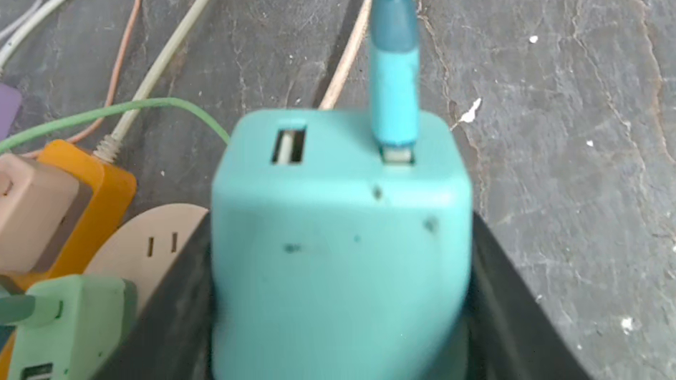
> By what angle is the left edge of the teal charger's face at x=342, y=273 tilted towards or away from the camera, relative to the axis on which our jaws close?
away from the camera by 1°
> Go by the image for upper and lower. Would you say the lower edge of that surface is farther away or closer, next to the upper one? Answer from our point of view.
farther away
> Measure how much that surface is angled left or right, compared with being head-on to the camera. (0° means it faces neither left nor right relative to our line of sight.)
0°
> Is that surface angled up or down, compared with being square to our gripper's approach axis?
up
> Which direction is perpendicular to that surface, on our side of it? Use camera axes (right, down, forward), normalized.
x=-0.01, y=0.52, z=-0.85
